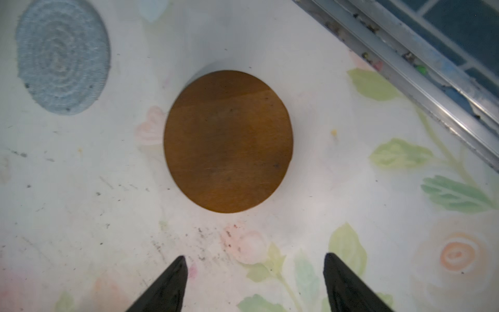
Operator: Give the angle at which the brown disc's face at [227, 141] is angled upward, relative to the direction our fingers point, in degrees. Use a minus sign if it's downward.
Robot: 23
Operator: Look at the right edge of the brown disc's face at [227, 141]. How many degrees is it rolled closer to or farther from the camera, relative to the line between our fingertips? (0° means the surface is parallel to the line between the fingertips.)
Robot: 8 degrees closer.
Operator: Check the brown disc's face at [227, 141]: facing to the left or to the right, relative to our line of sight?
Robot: Left.
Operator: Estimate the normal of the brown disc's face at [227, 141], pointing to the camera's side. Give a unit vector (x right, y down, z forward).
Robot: x=-0.16, y=0.03, z=-0.99
